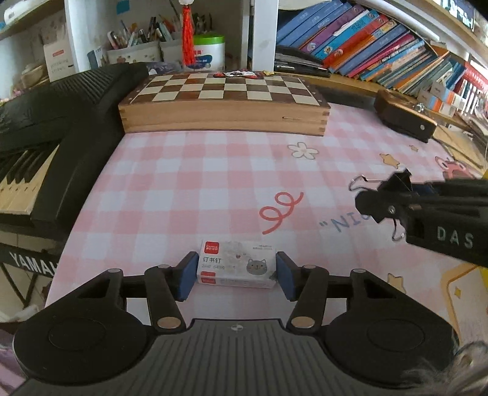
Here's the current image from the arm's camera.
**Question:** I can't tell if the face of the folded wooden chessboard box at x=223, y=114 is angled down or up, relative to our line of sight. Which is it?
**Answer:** down

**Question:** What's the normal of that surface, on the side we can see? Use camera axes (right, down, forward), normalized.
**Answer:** (0.03, 0.68, -0.74)

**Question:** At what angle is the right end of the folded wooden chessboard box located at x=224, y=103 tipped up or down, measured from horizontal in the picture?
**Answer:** 1° down

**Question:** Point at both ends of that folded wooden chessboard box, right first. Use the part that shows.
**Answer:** x=329, y=113 and x=118, y=108

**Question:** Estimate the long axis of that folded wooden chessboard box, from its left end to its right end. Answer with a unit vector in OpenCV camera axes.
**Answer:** (1.00, 0.04, 0.05)

